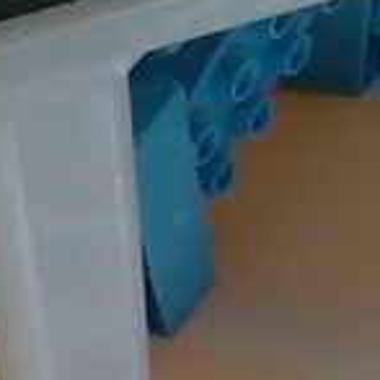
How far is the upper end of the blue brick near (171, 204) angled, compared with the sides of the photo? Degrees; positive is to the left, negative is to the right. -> 7
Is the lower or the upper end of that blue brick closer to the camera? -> upper
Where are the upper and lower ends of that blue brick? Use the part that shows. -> (154, 71) and (187, 333)
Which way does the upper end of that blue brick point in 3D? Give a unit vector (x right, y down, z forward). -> x=-0.11, y=-0.74, z=-0.67
